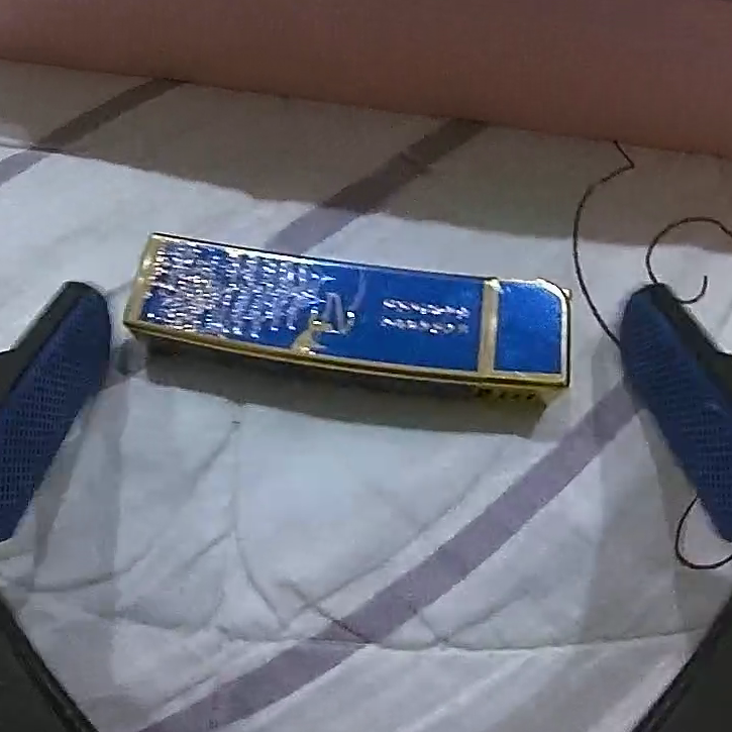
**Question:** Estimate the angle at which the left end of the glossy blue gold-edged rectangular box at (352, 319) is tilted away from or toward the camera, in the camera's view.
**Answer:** 6° away

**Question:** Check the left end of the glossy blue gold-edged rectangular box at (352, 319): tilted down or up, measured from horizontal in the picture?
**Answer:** up

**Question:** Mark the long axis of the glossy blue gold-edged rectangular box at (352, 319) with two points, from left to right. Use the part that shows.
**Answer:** (132, 278) and (574, 341)

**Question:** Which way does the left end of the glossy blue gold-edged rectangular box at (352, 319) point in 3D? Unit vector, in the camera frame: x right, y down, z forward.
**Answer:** x=-0.99, y=-0.14, z=0.07

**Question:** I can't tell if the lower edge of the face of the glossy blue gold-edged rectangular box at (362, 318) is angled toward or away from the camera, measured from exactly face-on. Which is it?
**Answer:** toward

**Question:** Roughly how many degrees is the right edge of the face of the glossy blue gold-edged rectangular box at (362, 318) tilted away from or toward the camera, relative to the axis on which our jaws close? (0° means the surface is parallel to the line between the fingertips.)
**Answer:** 2° toward

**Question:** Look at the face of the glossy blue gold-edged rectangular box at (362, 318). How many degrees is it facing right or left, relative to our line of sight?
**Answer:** 2° left

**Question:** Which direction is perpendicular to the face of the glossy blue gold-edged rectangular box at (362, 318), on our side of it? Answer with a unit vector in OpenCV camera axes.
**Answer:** x=-0.03, y=-0.25, z=-0.97

